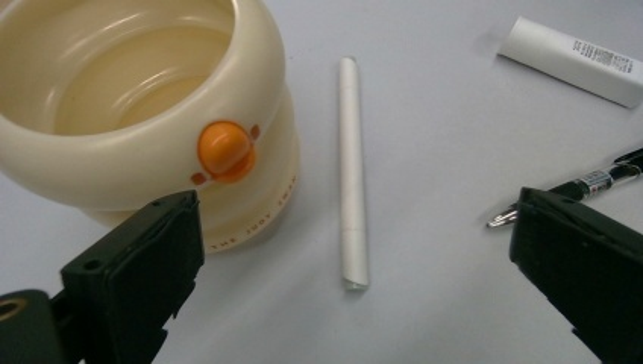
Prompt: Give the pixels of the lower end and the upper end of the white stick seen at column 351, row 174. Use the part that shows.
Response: column 355, row 290 and column 346, row 58

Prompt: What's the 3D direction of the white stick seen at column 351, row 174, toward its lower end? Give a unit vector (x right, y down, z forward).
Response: [0.00, 0.92, -0.38]

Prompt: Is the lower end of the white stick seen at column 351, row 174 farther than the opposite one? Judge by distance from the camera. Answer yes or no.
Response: no

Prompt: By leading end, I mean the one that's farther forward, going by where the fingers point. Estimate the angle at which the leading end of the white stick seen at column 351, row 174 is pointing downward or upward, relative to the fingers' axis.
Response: up by 50 degrees

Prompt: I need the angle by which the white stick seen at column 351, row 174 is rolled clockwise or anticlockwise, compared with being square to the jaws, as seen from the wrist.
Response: 0 degrees

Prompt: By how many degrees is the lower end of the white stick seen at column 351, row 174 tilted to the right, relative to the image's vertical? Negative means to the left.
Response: 2

